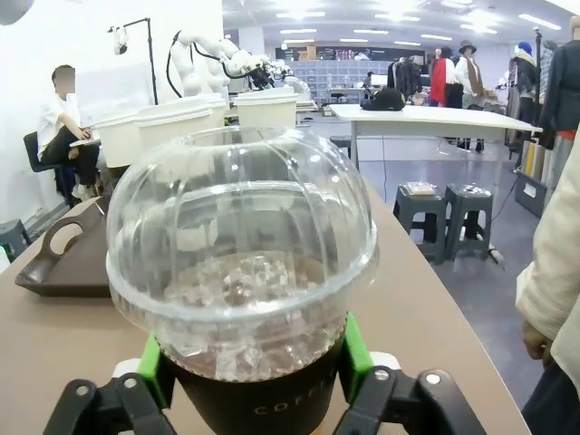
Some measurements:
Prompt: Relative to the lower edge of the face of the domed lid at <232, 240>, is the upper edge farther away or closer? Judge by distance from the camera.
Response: farther away

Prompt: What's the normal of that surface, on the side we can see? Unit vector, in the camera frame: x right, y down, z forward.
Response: [0.04, -0.31, -0.95]

